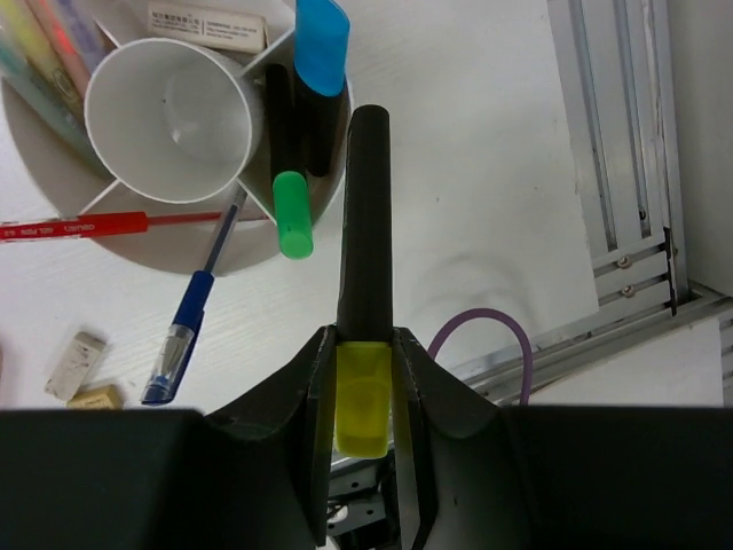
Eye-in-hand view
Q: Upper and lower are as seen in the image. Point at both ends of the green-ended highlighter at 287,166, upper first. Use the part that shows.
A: 276,64 and 297,259
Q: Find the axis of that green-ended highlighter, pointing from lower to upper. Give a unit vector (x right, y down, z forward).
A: [-0.16, -0.90, 0.41]
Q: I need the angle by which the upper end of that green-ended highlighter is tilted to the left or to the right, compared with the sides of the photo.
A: to the left by 6°
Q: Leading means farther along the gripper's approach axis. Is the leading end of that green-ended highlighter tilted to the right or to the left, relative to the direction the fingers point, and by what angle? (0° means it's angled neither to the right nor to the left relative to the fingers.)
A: to the left by 10°
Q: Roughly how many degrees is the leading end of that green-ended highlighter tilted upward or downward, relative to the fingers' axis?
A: upward by 16°
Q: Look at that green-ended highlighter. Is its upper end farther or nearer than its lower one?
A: farther
